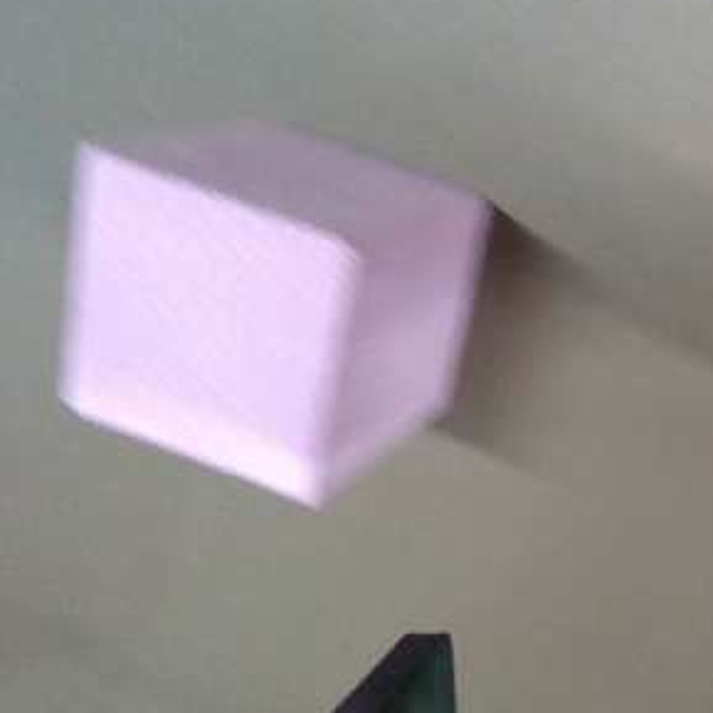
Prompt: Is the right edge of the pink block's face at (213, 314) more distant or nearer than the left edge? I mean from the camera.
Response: nearer

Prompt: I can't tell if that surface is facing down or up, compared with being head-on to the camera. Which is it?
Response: down

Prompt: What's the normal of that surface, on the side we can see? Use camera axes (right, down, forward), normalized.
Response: x=-0.50, y=0.30, z=-0.81

